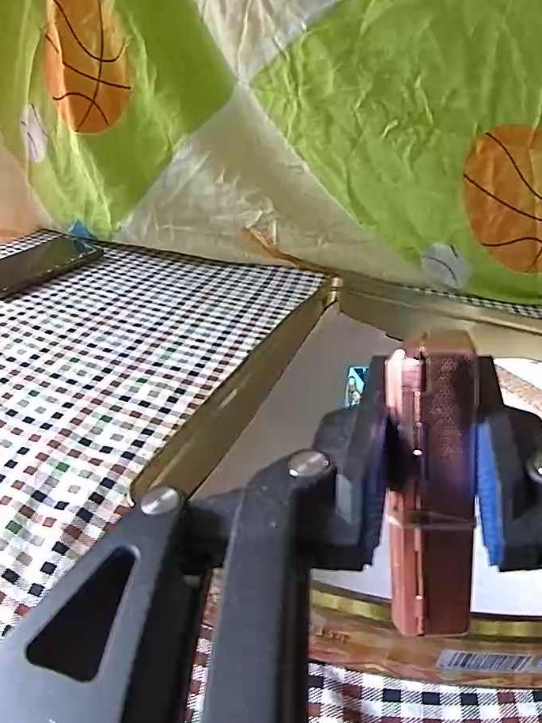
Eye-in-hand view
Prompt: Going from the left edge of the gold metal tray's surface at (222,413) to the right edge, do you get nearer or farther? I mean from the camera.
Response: farther

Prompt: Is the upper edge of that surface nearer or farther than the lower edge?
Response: nearer

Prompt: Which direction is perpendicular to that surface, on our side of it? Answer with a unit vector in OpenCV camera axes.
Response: x=0.93, y=0.22, z=-0.30

